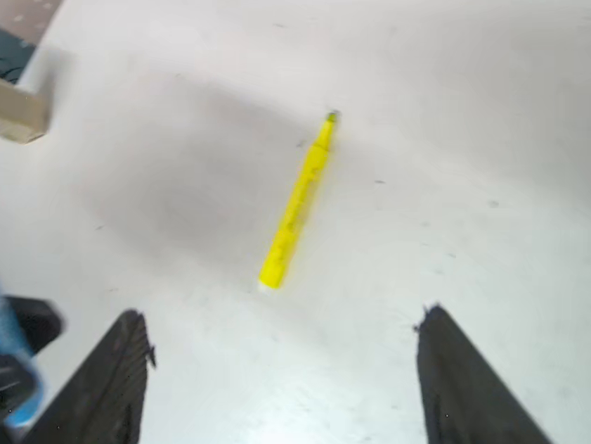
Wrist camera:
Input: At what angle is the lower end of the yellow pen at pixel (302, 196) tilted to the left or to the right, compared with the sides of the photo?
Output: Left by 21°.
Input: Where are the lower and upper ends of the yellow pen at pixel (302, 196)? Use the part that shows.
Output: (267, 288) and (335, 111)
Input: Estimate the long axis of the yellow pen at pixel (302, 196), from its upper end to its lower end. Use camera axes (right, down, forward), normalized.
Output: (-0.40, 0.92, 0.03)
